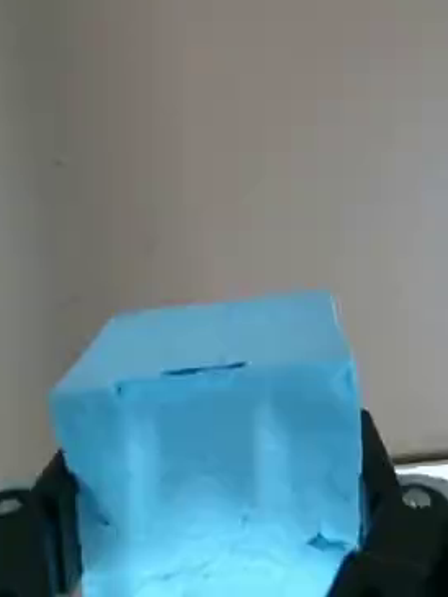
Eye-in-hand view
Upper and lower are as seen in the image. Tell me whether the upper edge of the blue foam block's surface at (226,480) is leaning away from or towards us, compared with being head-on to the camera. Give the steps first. Normal (right, down, forward): x=-0.05, y=0.23, z=-0.97
Result: Towards.
